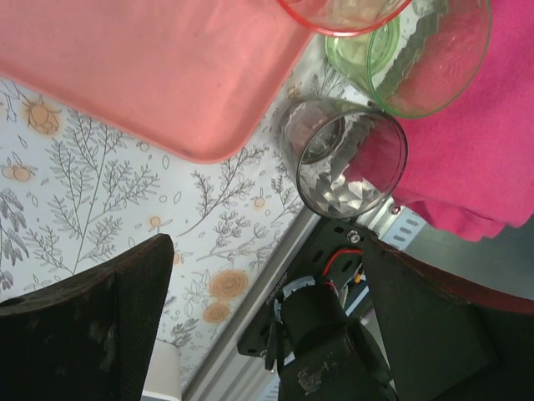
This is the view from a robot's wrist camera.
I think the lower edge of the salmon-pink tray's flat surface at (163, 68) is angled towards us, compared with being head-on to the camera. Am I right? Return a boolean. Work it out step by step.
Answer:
Normal (right, down, forward): (0.25, 0.49, -0.83)
Result: false
